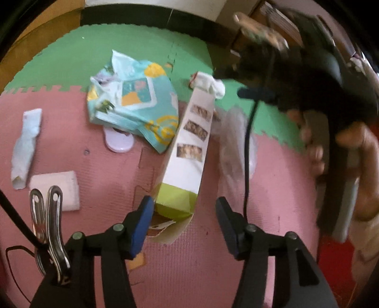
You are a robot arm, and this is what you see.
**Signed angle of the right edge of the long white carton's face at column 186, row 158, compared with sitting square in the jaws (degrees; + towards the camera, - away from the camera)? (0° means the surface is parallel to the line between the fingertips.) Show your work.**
Normal (right, down, forward): (0.35, -0.45, -0.82)
Line between the fingertips: (1.00, 0.01, 0.05)
Result: -17

